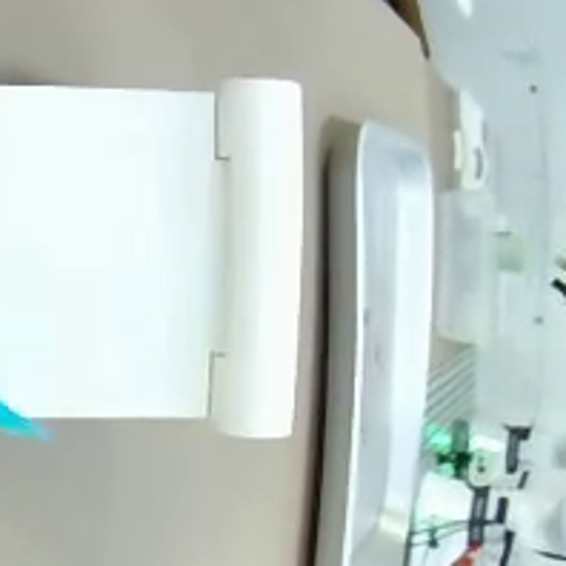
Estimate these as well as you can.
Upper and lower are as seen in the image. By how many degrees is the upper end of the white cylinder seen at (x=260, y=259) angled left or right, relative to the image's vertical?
2° right
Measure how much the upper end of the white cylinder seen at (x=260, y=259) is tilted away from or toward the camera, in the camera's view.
2° toward
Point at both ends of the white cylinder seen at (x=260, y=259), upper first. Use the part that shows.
(x=263, y=80) and (x=248, y=437)
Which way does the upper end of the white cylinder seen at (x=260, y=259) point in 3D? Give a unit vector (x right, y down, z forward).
x=0.06, y=-1.00, z=-0.05
